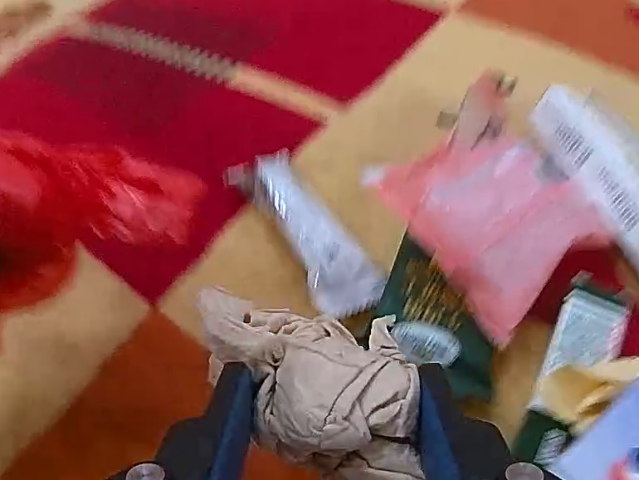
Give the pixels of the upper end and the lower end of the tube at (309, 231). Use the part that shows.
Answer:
(252, 153) and (366, 310)
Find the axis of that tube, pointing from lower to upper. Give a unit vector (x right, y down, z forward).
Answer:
x=-0.53, y=-0.72, z=0.44
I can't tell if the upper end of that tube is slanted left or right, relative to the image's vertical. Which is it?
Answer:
left
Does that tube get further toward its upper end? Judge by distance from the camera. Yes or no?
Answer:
yes
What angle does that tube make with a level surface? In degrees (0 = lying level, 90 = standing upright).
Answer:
6 degrees
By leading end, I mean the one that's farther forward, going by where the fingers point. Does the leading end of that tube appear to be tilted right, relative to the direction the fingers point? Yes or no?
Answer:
no
